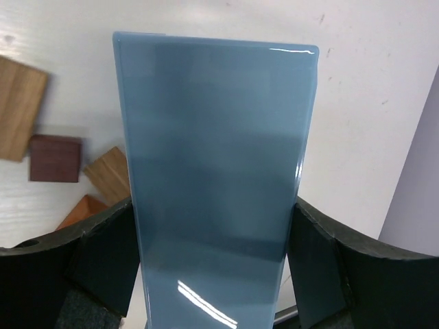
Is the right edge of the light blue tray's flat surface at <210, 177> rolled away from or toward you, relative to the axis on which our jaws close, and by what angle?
1° away.

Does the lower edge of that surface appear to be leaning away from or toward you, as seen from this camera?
Away.

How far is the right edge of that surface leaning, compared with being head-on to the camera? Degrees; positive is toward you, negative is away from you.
2

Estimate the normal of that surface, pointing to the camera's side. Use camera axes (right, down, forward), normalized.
x=0.00, y=0.42, z=-0.91

